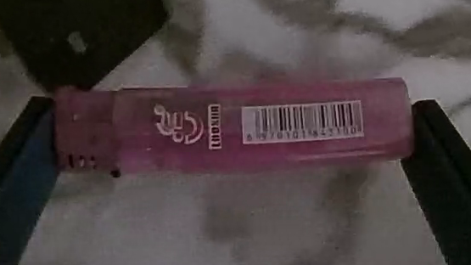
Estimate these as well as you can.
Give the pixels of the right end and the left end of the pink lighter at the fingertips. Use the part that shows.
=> [411, 115] and [53, 132]
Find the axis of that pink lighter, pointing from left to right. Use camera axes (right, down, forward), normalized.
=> [1.00, -0.05, 0.05]
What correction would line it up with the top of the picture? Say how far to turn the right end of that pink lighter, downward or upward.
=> Turn it 3° down.
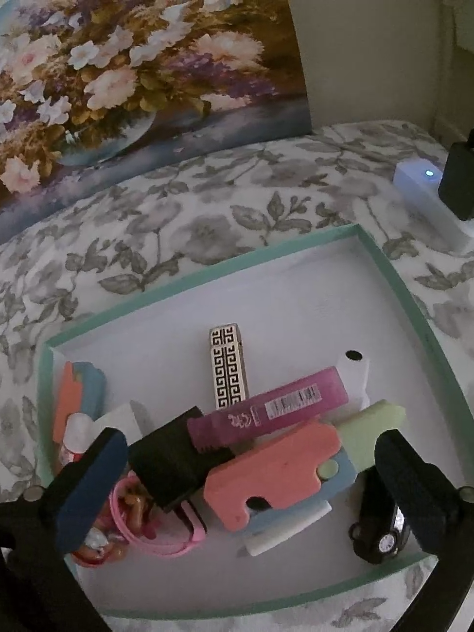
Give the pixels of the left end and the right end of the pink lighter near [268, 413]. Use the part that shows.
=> [190, 438] and [343, 384]
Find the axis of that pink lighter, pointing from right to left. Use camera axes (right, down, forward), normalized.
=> [-0.92, 0.37, 0.13]
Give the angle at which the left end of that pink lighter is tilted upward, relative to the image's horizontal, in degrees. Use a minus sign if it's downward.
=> -19
